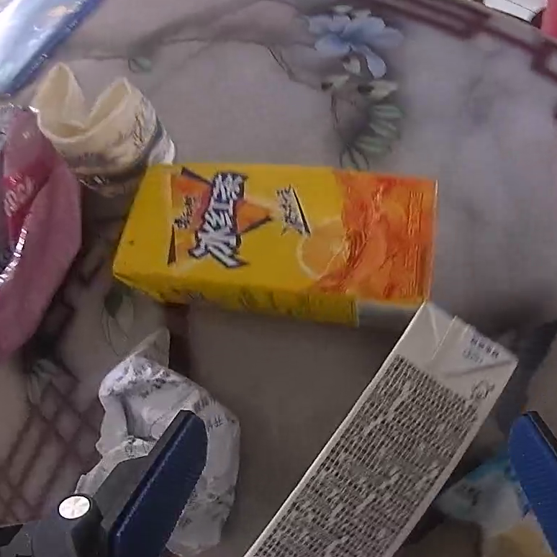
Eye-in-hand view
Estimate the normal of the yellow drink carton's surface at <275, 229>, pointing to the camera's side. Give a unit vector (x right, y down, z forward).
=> [-0.18, -0.36, -0.92]
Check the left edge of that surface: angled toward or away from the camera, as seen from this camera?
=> away
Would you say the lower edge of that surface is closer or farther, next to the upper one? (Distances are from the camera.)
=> closer
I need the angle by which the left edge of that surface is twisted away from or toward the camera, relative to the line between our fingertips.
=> away by 1 degree
